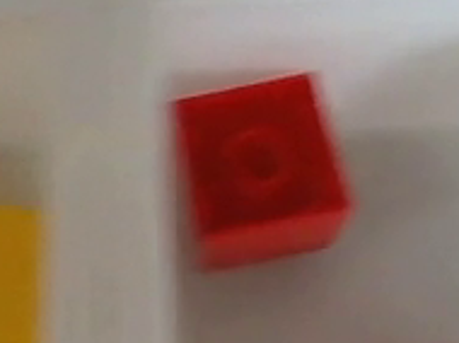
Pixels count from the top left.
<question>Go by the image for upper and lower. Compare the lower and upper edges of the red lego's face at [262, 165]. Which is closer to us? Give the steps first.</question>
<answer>Normal (right, down, forward): [0.00, -0.20, -0.98]
Result: Lower.</answer>
